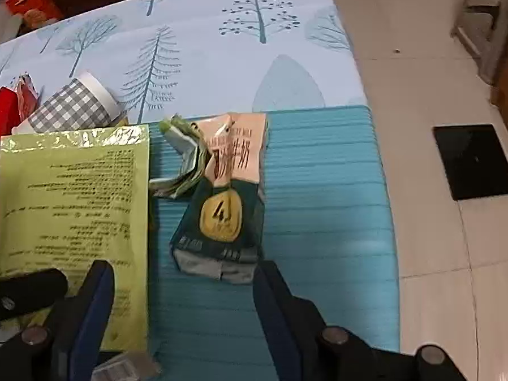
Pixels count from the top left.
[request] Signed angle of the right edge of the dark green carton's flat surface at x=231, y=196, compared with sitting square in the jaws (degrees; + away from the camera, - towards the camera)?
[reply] -19
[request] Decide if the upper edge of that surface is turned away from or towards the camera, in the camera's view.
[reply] Away.
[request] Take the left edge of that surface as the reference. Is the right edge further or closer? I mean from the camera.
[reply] Closer.
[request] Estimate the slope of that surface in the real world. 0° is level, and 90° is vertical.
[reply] 2 degrees.
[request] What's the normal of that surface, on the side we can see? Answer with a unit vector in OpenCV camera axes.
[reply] (-0.14, -0.43, -0.89)
